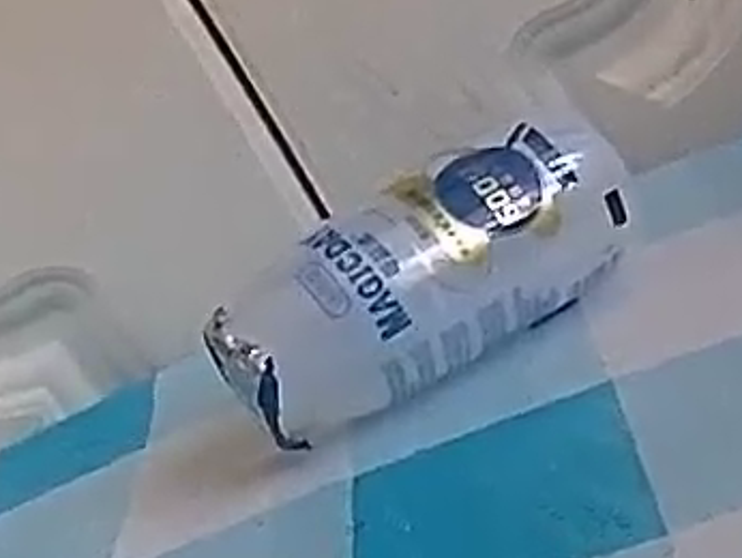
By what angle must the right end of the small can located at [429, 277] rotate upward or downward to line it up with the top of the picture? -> Turn it 32° down
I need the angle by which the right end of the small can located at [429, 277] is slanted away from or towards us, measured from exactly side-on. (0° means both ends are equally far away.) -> 15° away
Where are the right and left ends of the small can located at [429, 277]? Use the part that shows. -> [621, 161] and [240, 401]
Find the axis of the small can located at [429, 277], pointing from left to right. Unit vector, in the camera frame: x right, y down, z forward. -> (0.81, -0.54, 0.21)
